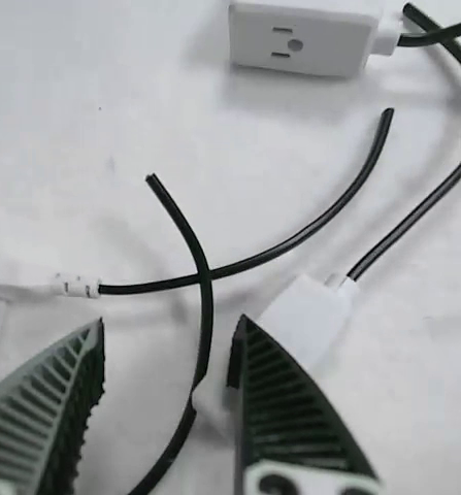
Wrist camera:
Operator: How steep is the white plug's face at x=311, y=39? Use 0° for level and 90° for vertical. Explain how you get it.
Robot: Normal (right, down, forward): x=-0.25, y=0.86, z=-0.44
Up: x=0.00, y=-0.28, z=-0.96
Result: 80 degrees.
